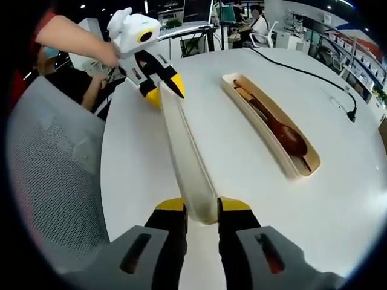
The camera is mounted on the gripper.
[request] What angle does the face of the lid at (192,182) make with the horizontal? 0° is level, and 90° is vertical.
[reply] 18°.
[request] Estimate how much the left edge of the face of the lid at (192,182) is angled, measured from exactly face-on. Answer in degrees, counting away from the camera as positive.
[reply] -8
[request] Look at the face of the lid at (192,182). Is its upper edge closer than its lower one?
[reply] No.
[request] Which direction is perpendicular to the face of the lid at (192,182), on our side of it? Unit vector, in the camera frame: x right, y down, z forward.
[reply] x=0.15, y=-0.61, z=-0.78
